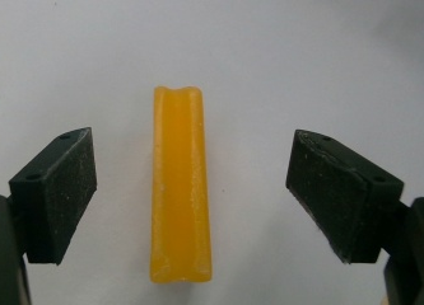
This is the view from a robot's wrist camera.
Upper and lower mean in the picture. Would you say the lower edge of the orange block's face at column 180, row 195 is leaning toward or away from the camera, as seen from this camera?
toward the camera
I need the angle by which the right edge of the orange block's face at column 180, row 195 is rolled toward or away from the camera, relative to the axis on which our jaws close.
0 degrees
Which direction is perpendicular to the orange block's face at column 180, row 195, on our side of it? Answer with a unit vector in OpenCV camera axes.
[0.13, -0.36, -0.92]
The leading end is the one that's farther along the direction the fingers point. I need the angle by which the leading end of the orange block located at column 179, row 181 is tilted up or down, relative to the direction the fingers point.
51 degrees up
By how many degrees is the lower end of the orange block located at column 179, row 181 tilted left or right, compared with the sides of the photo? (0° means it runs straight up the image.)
2 degrees right
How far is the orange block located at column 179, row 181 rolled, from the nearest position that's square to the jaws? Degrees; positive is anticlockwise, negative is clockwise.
2
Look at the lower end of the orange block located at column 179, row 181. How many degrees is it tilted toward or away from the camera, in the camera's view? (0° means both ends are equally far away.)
17 degrees toward the camera
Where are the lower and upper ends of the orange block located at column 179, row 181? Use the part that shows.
column 183, row 282 and column 176, row 86
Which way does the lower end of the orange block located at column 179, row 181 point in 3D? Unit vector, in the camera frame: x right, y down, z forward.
[0.08, 0.93, -0.35]
